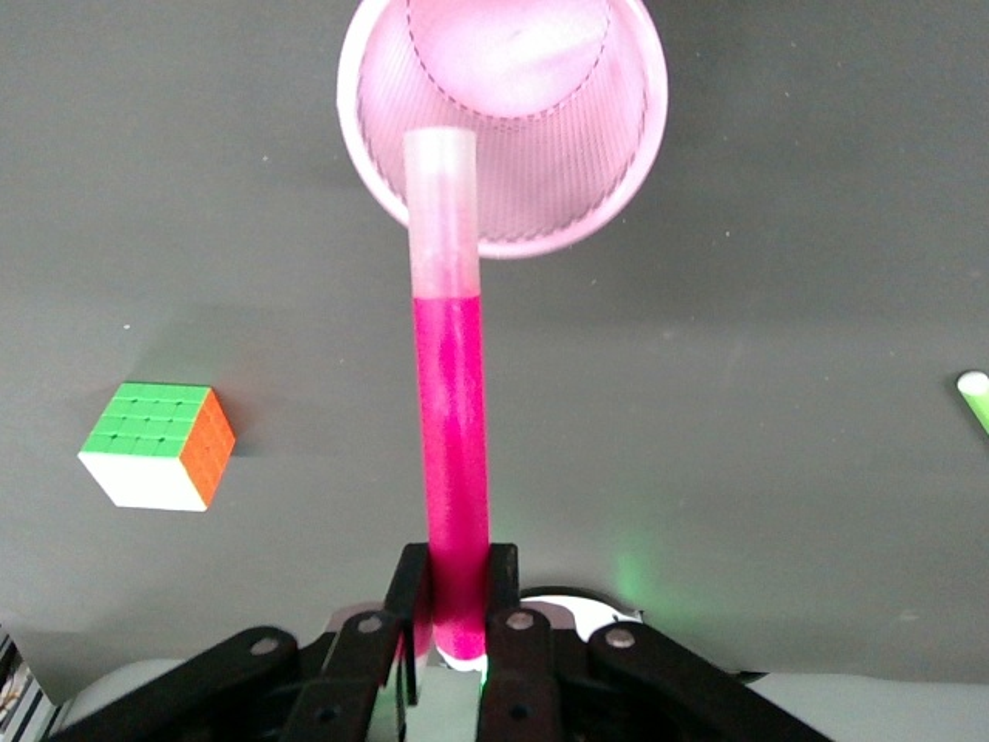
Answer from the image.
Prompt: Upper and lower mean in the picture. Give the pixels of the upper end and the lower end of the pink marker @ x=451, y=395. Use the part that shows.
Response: x=437, y=128 and x=465, y=667

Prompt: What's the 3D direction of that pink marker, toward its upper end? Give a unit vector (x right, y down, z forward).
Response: x=-0.03, y=-0.97, z=-0.22

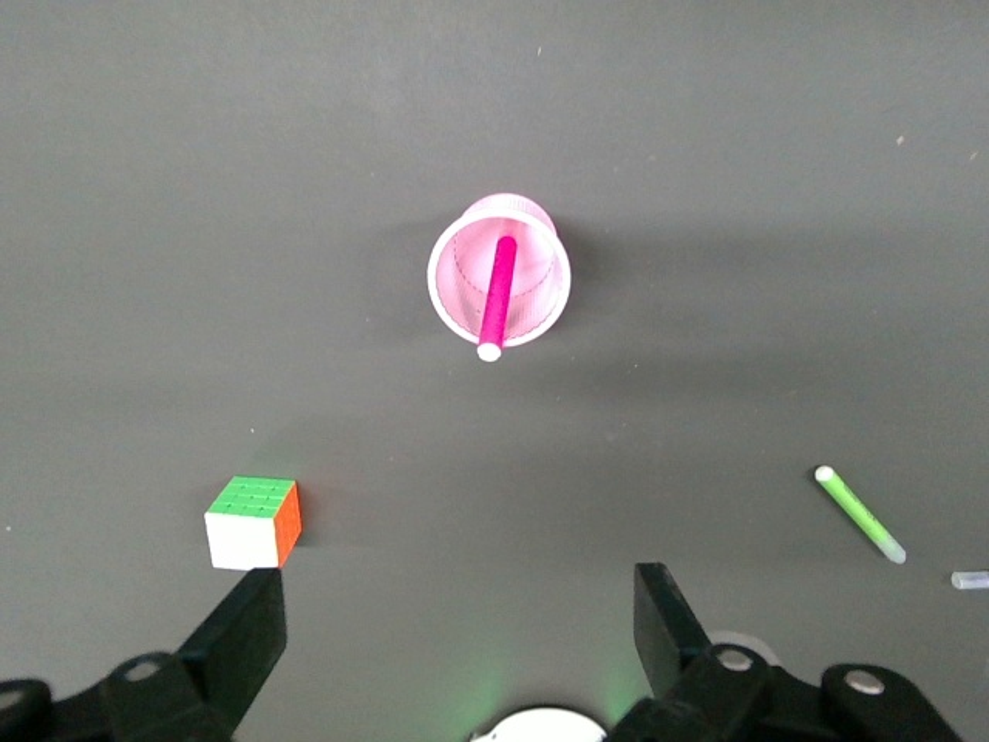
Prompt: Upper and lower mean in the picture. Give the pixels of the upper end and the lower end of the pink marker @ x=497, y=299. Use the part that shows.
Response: x=508, y=236 and x=487, y=361

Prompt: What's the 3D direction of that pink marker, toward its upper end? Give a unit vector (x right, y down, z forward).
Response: x=0.13, y=-0.81, z=0.57

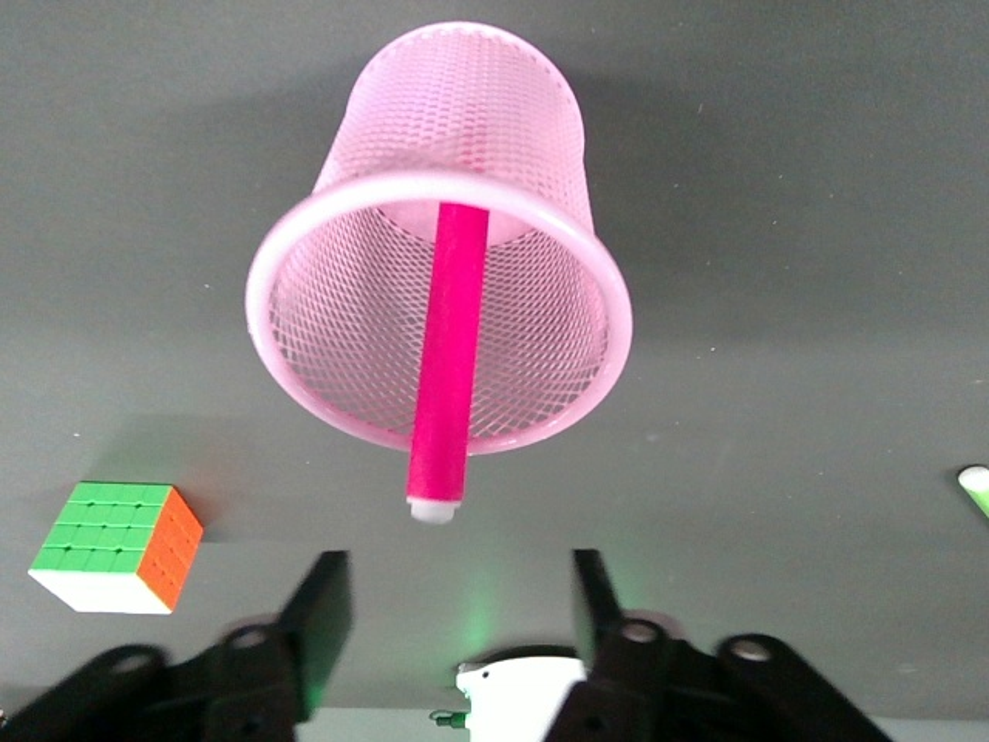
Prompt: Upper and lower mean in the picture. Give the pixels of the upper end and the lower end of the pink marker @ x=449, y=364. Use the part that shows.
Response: x=465, y=205 and x=433, y=523

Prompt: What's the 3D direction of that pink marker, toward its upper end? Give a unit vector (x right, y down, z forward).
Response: x=0.10, y=-0.99, z=0.07

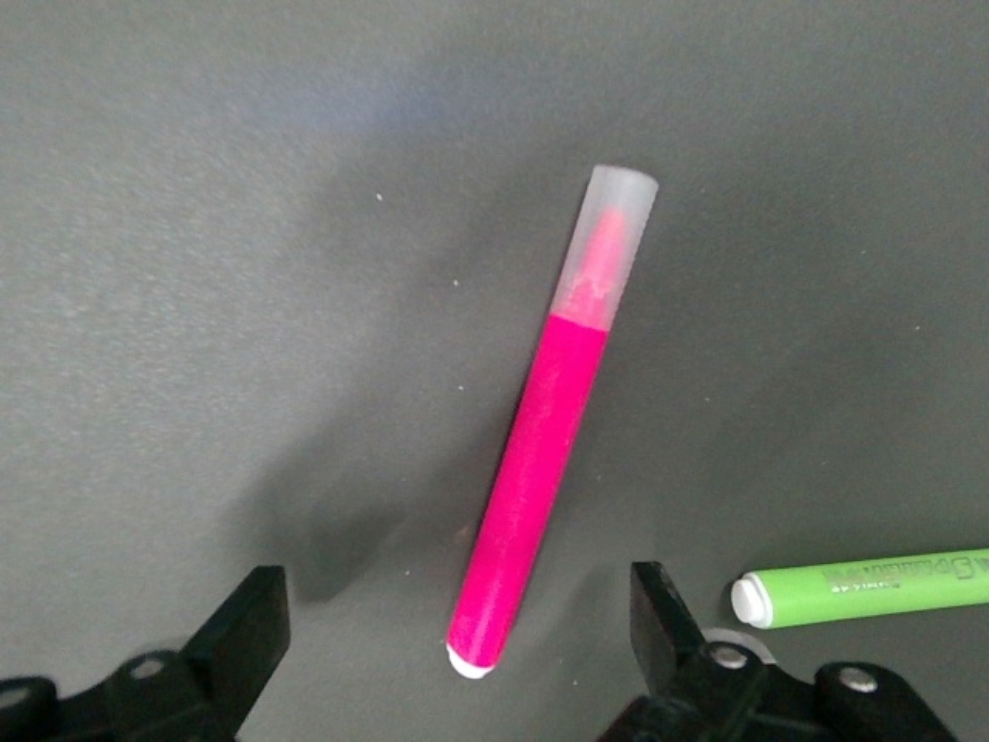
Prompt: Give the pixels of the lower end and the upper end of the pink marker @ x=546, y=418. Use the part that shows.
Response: x=464, y=676 and x=625, y=169

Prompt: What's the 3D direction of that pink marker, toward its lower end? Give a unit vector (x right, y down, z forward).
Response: x=-0.29, y=0.95, z=0.12

